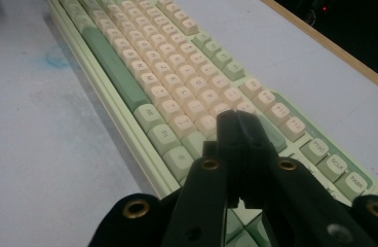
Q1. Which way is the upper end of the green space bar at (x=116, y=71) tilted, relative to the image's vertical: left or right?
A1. left

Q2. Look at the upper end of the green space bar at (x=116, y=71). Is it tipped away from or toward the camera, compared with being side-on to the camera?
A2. away from the camera

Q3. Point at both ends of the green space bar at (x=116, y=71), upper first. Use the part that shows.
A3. (x=87, y=27) and (x=141, y=108)

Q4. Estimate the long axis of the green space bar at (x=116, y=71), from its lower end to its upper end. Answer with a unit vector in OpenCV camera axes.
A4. x=-0.54, y=-0.70, z=0.47

